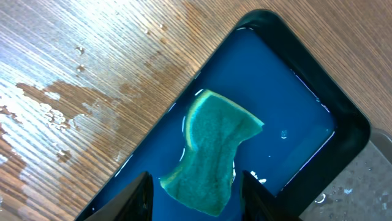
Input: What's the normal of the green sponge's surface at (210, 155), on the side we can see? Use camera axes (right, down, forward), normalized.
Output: (0.11, 0.22, -0.97)
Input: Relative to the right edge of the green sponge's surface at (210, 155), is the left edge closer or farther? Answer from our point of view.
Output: Closer.
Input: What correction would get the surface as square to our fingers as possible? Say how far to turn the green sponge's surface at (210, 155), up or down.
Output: Turn it down by 13 deg.
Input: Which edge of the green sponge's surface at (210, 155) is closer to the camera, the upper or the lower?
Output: Upper.
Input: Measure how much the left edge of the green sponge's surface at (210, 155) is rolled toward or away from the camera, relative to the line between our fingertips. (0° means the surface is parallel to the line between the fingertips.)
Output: Toward by 6 deg.
